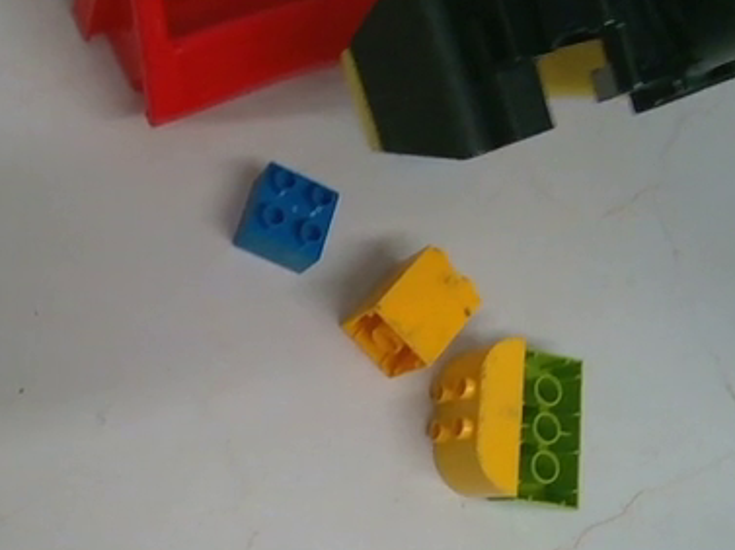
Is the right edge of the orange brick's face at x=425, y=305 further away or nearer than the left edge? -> further away
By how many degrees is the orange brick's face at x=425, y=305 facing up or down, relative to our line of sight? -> 16 degrees up
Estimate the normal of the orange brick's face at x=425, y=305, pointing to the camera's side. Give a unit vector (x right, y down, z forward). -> (0.44, -0.28, -0.85)
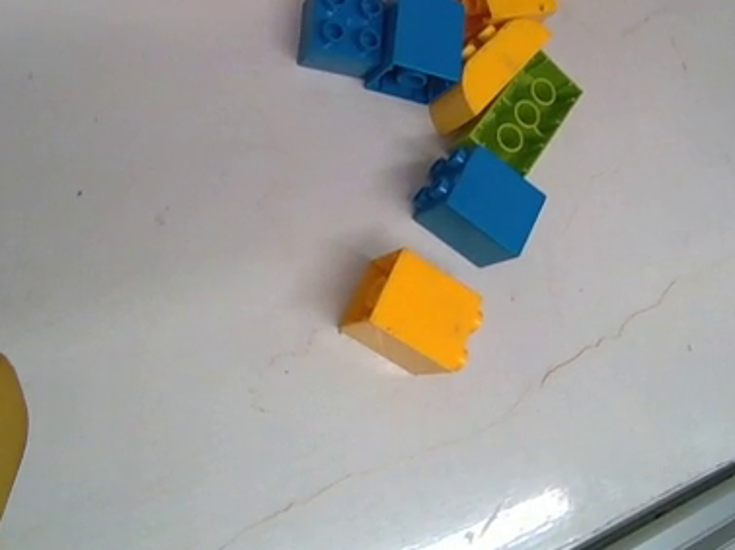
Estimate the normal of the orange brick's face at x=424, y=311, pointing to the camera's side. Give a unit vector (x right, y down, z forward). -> (0.35, -0.11, -0.93)
